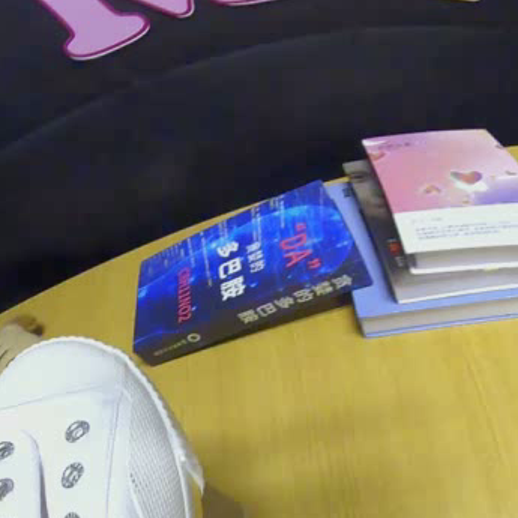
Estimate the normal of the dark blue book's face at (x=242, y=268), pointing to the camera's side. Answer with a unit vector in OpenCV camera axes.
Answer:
[-0.48, -0.65, -0.59]
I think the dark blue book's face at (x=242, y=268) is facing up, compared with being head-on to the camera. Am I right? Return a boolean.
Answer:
True
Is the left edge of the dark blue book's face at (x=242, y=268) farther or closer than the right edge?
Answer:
Farther
